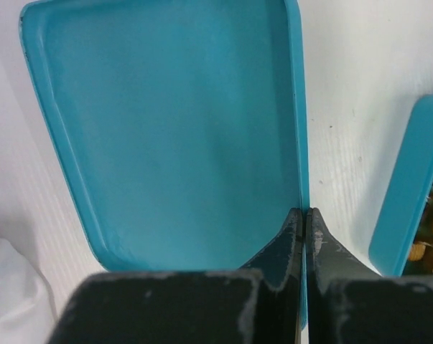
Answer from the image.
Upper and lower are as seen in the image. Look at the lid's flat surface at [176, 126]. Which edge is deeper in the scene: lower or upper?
The lower edge
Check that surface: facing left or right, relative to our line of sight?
Left
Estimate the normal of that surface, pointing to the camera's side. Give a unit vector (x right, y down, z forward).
x=-0.56, y=0.25, z=-0.79
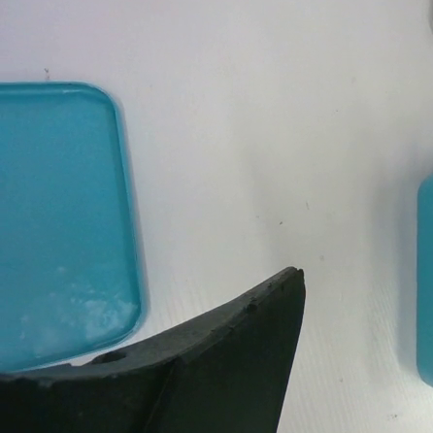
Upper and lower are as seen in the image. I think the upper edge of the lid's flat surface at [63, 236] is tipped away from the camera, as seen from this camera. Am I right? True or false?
True
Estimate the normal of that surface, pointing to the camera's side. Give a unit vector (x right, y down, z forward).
x=-0.12, y=-0.17, z=-0.98
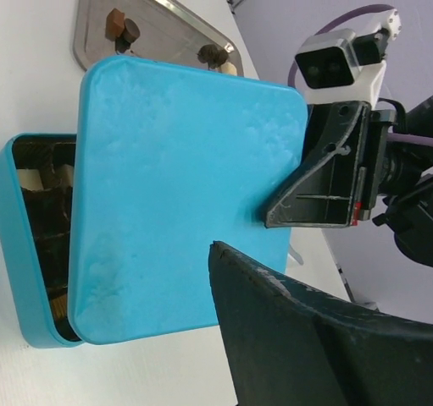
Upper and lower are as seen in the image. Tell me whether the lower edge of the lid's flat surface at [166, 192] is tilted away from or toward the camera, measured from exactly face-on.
Away from the camera
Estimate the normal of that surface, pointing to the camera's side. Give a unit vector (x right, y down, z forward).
x=0.66, y=0.15, z=-0.74
